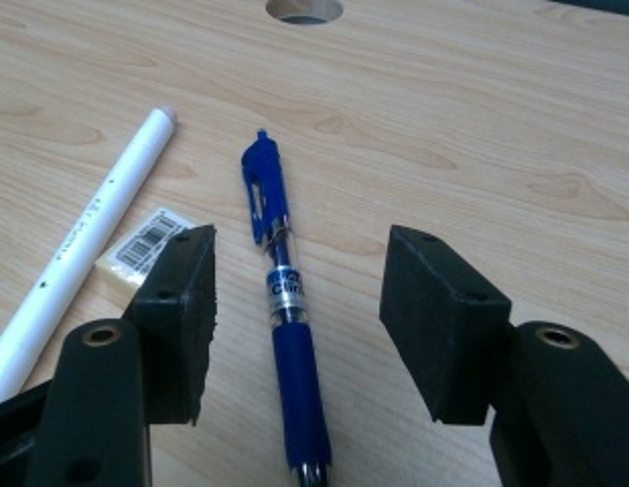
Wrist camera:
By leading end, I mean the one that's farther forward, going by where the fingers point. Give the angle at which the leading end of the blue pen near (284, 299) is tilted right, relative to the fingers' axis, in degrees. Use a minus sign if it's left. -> -7
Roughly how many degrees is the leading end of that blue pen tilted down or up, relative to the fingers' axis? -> up by 33 degrees
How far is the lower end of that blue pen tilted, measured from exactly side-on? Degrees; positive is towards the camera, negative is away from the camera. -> 36
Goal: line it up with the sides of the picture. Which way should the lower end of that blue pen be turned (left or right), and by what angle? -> turn it left by 9 degrees
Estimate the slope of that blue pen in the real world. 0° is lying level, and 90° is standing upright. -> 0 degrees
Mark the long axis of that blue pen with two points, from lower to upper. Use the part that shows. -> (315, 485) and (257, 131)
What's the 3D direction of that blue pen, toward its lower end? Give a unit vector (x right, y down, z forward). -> [0.18, 0.78, -0.60]
